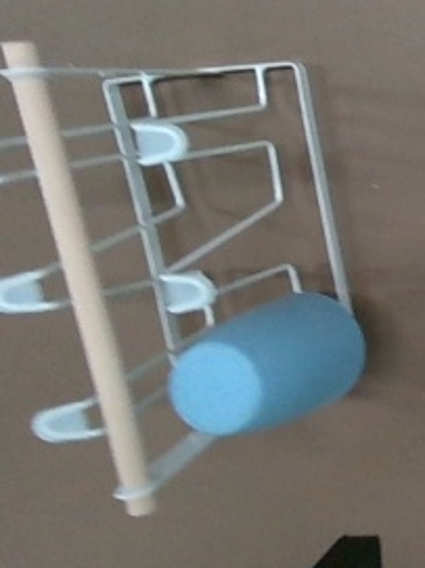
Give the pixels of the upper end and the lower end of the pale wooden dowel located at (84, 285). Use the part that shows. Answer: (18, 42) and (145, 514)
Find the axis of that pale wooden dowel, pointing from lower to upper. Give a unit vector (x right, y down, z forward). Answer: [-0.21, -0.97, -0.15]
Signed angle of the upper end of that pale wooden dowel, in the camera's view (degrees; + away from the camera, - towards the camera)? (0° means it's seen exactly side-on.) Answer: -7
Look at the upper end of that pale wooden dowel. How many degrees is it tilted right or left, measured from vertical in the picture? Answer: left by 15 degrees
